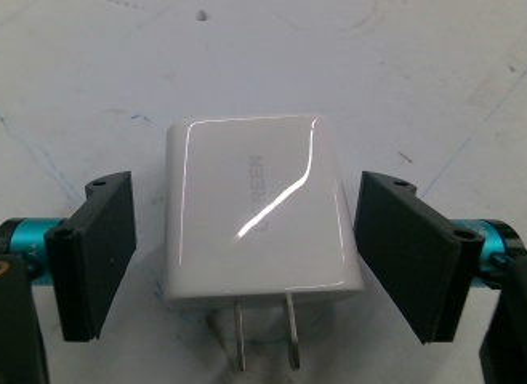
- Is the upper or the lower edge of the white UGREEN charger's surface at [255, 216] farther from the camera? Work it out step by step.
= Normal (right, down, forward): [0.09, -0.40, -0.91]
Result: the upper edge
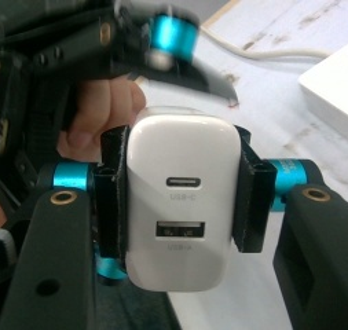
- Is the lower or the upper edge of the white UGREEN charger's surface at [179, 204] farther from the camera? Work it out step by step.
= Normal (right, down, forward): [0.07, 0.20, -0.98]
Result: the lower edge
